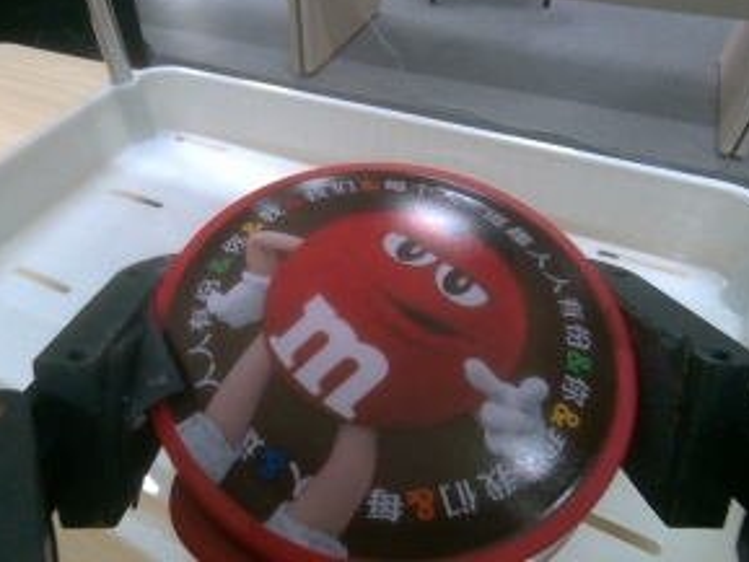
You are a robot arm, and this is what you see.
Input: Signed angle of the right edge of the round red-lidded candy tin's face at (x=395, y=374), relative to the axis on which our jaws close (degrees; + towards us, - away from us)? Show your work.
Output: Normal (right, down, forward): (0.08, -0.58, -0.81)
Line between the fingertips: (0.99, 0.00, 0.11)
Result: 0
